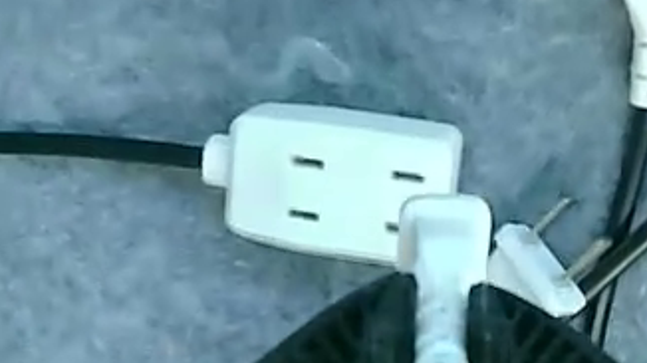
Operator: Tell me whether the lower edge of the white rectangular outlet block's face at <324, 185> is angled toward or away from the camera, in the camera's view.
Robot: Away
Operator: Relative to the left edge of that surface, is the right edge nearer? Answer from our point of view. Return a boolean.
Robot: True
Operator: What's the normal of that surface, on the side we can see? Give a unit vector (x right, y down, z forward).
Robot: (-0.25, 0.19, -0.95)
